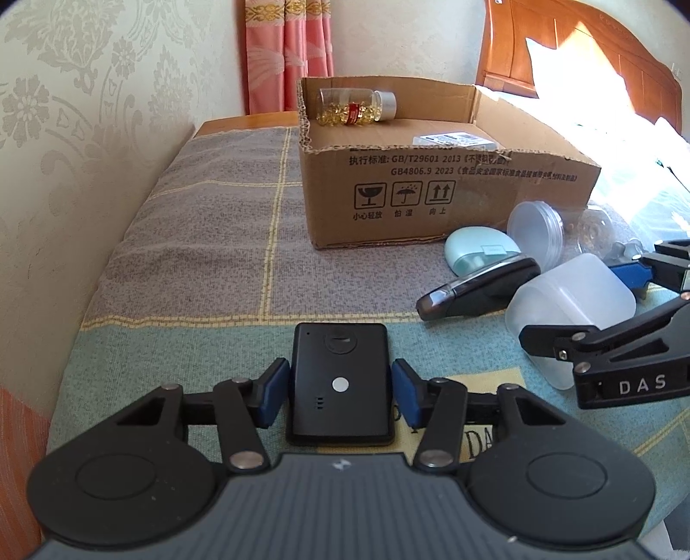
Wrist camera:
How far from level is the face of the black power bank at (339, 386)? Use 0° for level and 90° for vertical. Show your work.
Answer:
Normal (right, down, forward): (-0.01, -0.65, -0.76)
Up: (0.04, -0.65, -0.76)
Result: 3 deg.
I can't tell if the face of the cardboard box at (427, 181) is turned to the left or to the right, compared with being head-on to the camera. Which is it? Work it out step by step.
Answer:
Normal (right, down, forward): (0.16, 0.73, -0.66)
Result: Right.
